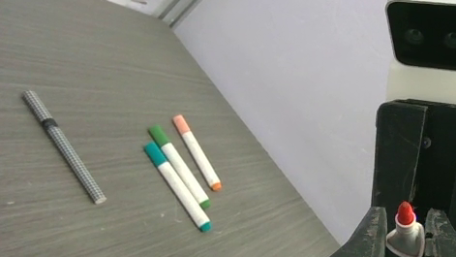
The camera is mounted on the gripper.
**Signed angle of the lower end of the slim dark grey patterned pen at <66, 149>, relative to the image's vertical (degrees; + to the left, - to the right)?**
-34

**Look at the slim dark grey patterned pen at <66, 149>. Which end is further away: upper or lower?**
Upper.

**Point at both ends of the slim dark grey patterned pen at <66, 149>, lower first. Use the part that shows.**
<101, 202> and <26, 91>

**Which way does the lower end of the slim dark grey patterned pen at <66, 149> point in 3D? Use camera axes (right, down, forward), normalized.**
[0.51, 0.76, -0.41]

